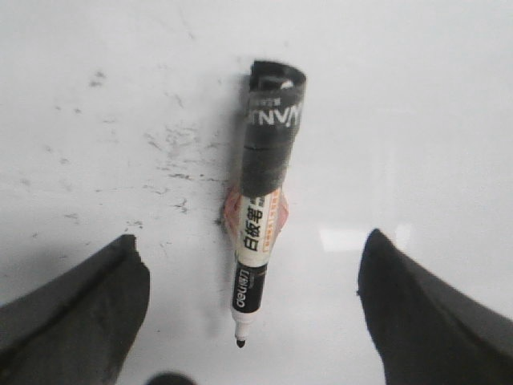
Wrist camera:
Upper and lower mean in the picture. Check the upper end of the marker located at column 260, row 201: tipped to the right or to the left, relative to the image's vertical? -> to the right
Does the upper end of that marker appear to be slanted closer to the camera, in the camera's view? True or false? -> true
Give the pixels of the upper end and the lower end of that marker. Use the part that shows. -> column 279, row 63 and column 239, row 346
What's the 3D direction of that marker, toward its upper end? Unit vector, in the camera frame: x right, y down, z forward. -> x=0.11, y=-0.84, z=-0.53
